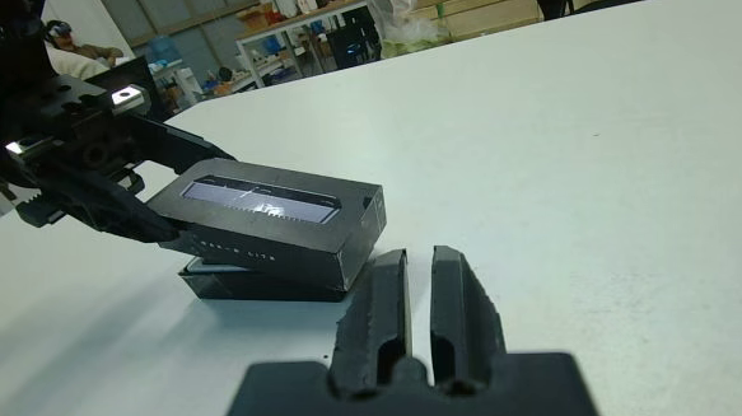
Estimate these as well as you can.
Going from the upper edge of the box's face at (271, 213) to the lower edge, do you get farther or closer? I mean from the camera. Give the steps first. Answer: Normal (right, down, forward): x=-0.11, y=-0.77, z=-0.63
Result: Closer
